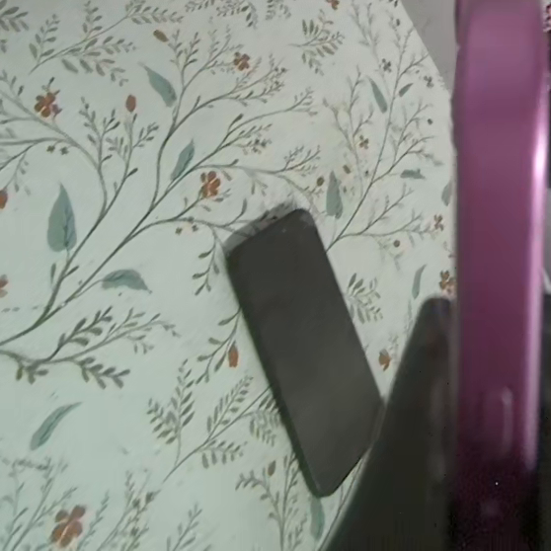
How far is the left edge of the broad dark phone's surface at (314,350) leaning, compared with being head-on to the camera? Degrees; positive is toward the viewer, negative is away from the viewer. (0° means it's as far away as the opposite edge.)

43

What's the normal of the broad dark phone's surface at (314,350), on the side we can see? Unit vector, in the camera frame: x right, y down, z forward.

(0.64, -0.20, -0.74)

